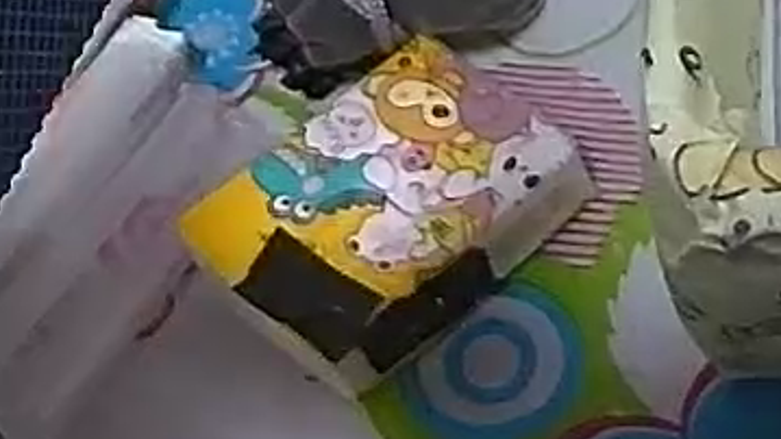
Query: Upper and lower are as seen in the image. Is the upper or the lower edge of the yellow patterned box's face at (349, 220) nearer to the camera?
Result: The lower edge
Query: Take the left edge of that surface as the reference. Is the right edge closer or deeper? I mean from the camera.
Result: Closer
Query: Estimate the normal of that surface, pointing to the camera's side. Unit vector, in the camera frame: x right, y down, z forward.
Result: [-0.22, -0.46, -0.86]
